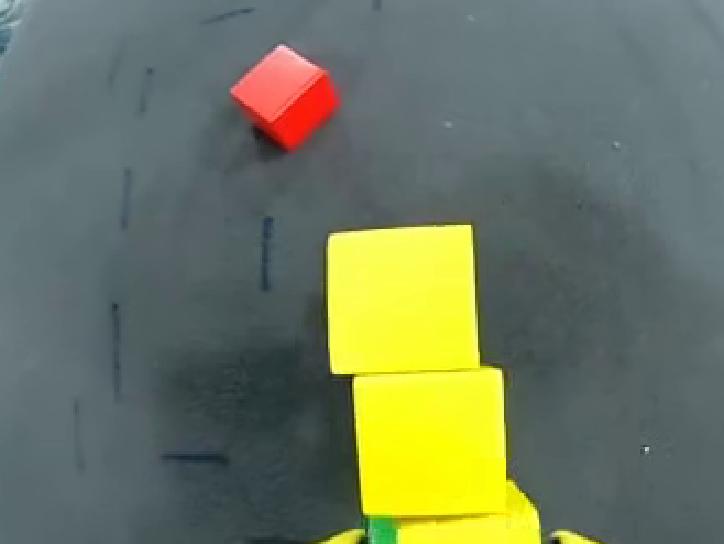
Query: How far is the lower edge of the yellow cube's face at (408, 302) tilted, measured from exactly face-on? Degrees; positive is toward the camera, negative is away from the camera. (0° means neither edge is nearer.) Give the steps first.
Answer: Normal (right, down, forward): (-0.19, -0.18, -0.96)
Result: 7
